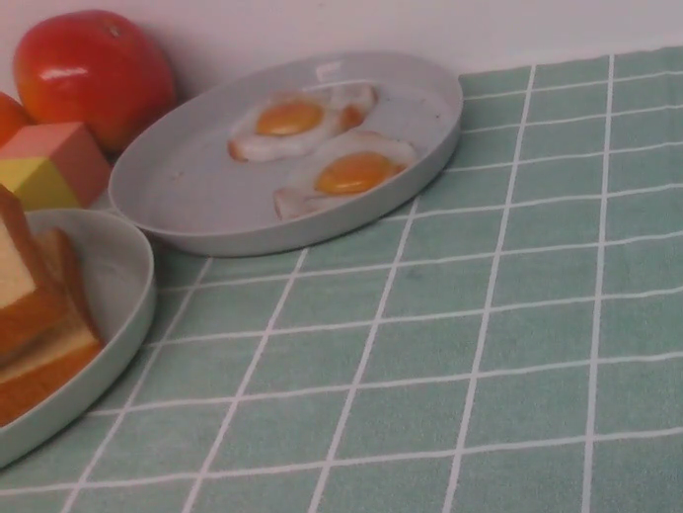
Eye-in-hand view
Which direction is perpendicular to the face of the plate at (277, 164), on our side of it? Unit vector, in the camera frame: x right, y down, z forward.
(-0.34, -0.74, -0.58)
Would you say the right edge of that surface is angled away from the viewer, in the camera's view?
No
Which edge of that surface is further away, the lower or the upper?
The upper edge
